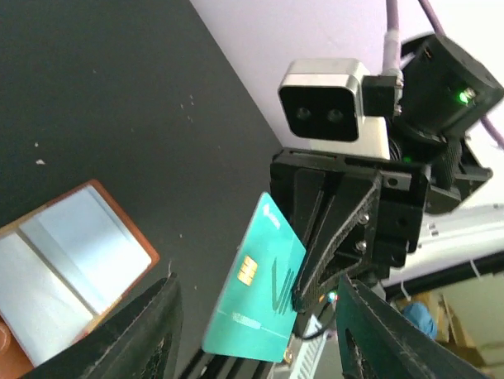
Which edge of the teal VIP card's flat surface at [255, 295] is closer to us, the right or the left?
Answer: Left
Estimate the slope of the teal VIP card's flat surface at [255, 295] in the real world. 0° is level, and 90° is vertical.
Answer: 35°
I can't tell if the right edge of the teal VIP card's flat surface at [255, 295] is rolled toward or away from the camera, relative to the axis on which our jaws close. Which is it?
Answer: Away
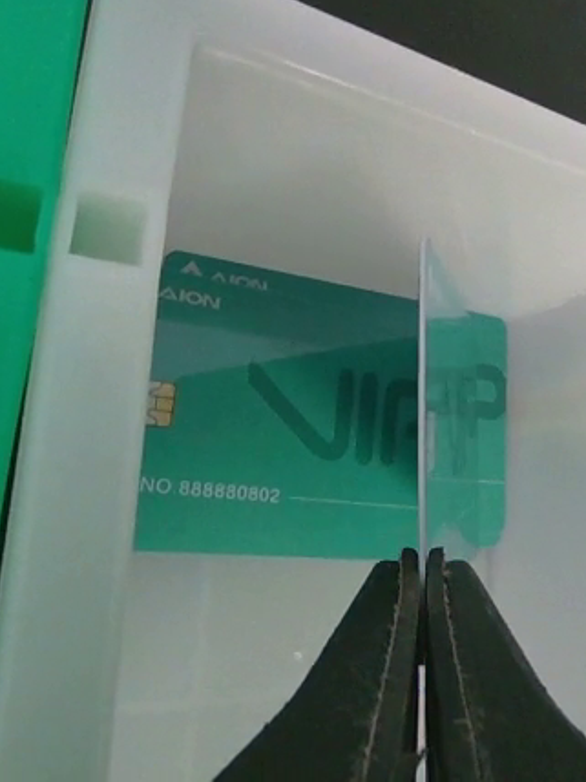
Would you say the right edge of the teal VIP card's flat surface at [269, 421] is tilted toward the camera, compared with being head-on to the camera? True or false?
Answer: False
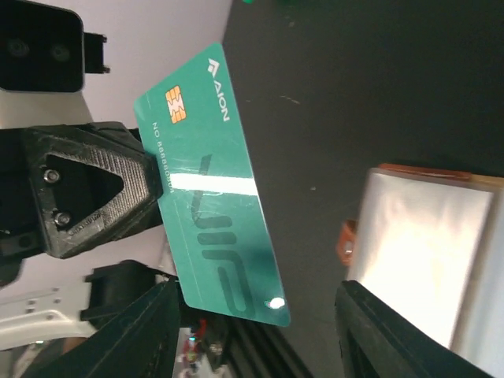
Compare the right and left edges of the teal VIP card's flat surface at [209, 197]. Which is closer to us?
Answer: Right
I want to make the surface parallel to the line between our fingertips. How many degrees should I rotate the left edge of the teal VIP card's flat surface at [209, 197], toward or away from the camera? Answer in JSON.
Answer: {"turn": "toward", "degrees": 39}
